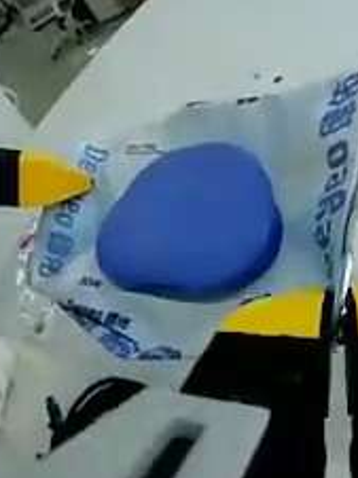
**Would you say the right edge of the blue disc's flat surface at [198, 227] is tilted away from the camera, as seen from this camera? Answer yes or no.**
No.

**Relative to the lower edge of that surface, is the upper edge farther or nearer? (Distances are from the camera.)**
Farther.

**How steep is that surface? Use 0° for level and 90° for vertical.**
13°.

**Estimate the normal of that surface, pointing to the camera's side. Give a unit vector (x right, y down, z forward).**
[-0.70, -0.35, -0.62]

